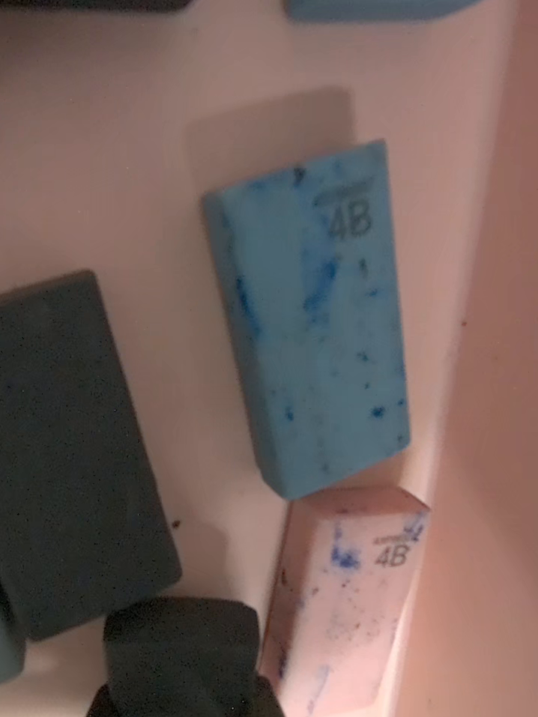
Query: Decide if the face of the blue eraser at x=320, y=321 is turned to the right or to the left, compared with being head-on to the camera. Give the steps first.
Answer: Normal (right, down, forward): (0.44, 0.23, -0.87)
Result: to the right
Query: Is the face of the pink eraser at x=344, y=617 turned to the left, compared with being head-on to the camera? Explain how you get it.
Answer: Normal (right, down, forward): (0.40, 0.27, -0.87)
Result: no
